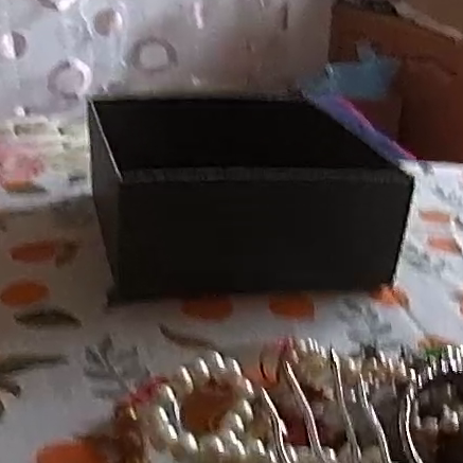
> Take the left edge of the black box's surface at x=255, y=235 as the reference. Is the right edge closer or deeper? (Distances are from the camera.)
deeper
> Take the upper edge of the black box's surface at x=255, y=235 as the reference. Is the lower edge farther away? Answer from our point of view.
yes
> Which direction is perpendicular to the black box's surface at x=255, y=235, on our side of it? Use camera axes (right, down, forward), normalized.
[0.26, 0.45, -0.85]
